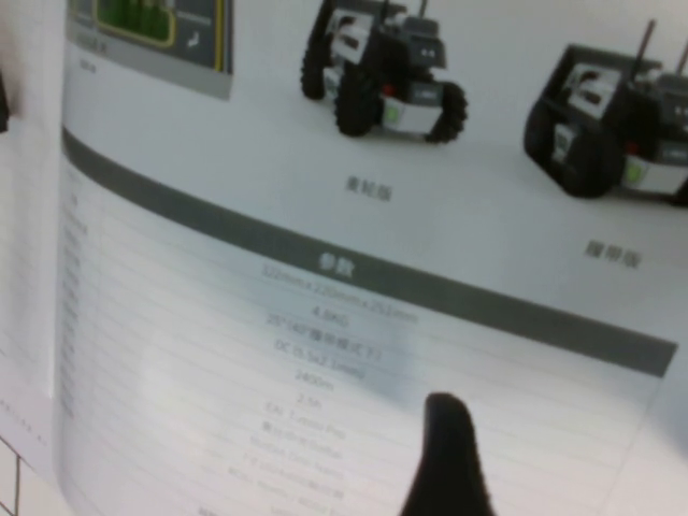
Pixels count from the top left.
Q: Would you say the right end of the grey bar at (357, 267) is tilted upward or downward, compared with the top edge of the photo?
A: Downward.
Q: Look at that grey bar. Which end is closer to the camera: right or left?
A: The right end.
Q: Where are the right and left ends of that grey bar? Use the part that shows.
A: (670, 368) and (51, 167)
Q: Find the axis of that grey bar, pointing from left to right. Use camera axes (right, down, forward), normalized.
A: [0.91, 0.29, -0.30]
